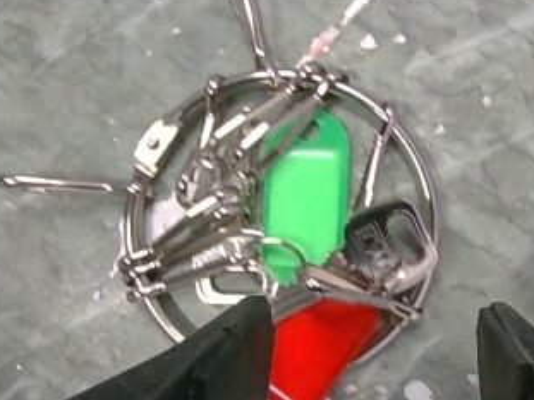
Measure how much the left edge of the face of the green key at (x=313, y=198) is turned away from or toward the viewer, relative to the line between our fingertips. 1° toward
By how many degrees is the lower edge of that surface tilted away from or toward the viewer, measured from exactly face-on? 5° toward
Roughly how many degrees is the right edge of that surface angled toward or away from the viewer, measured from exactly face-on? 6° toward
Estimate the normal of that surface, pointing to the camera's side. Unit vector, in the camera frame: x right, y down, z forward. x=-0.17, y=-0.08, z=-0.98
